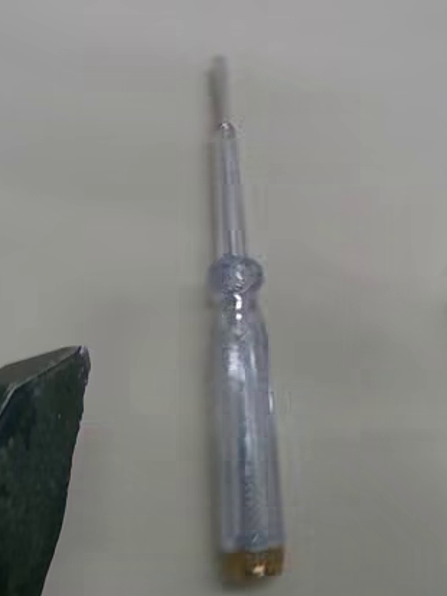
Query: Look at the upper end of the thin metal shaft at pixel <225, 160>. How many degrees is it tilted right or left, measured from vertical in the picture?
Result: 4° left.
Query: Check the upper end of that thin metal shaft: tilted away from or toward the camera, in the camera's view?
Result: Away.
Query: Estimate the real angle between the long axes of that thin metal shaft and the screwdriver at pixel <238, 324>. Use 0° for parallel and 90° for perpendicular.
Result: 0°.
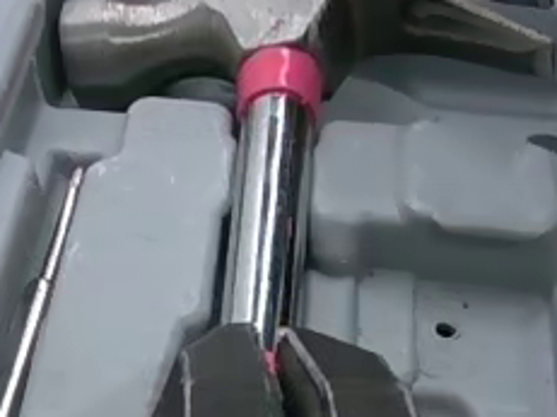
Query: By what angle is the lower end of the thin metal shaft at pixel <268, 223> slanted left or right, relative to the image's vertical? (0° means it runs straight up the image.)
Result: 8° left.
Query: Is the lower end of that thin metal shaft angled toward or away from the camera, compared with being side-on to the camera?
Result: Toward.
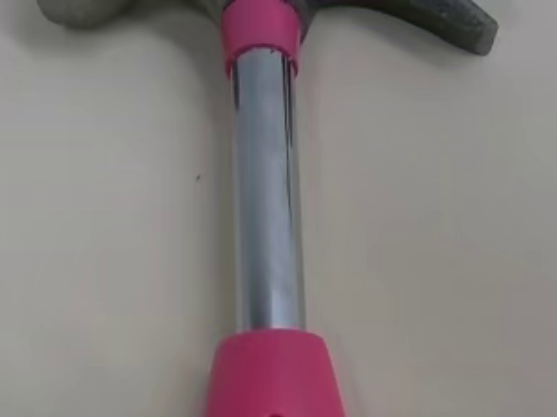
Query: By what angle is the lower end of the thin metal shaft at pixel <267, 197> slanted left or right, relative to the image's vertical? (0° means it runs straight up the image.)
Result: 2° right.
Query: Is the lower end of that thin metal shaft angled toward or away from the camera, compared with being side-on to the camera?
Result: Toward.
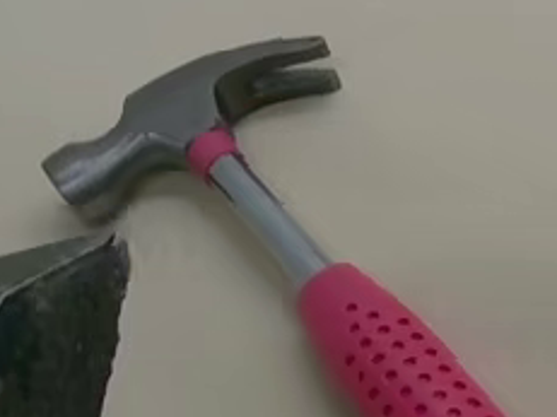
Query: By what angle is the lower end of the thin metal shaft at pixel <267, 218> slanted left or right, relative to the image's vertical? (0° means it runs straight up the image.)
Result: 40° right.
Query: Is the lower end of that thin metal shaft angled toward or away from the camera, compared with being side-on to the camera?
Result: Toward.
